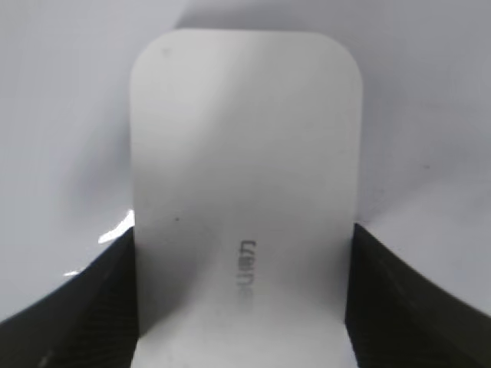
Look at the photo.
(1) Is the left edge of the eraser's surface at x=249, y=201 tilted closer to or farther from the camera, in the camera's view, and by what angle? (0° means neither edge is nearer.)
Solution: closer to the camera by 3°
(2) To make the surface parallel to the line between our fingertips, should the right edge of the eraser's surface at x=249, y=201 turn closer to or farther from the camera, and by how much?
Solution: turn it closer to the camera by 1°
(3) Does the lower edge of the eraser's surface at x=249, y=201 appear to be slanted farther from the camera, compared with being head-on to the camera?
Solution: yes
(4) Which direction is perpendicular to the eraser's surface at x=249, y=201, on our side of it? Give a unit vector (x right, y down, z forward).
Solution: x=0.03, y=0.20, z=-0.98
